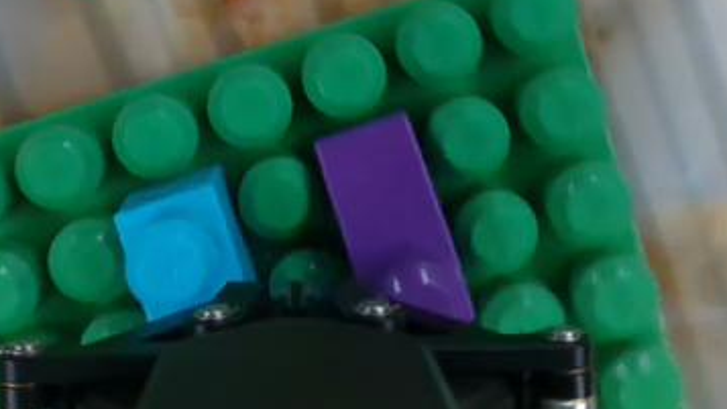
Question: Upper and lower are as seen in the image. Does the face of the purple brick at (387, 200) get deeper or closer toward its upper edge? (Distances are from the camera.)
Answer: deeper

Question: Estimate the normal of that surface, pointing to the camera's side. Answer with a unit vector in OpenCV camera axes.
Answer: x=-0.10, y=-0.16, z=-0.98

